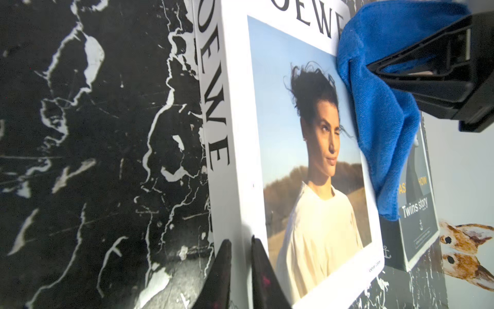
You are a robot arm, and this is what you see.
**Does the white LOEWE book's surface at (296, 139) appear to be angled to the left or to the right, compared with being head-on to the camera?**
to the right

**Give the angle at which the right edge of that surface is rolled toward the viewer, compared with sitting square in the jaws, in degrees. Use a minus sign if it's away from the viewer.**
-31

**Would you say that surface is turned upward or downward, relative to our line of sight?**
upward

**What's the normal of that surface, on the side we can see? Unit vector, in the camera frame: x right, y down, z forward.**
(0.53, -0.08, -0.84)

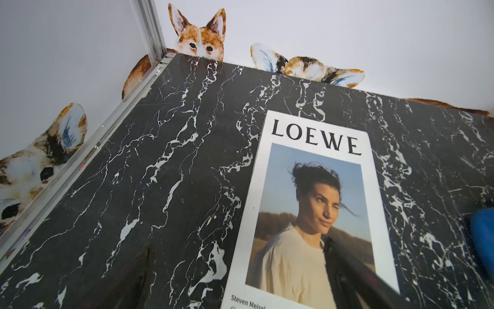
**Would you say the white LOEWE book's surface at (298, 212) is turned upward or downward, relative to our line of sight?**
upward

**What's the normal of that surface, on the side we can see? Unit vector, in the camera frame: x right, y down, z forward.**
(0.08, -0.55, -0.83)

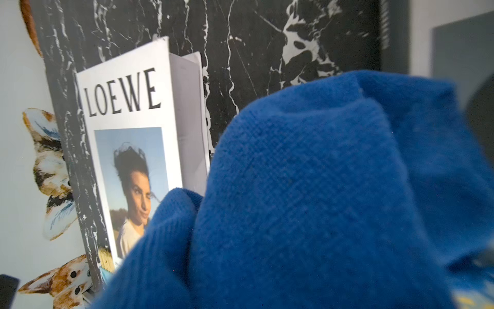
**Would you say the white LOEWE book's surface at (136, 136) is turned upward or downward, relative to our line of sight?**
downward

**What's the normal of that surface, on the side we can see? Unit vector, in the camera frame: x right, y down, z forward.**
(-0.43, 0.22, -0.88)

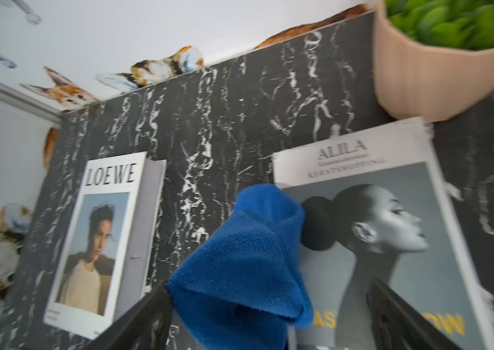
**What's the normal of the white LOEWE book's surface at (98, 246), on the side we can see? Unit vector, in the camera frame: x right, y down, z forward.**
(-0.45, -0.27, -0.85)

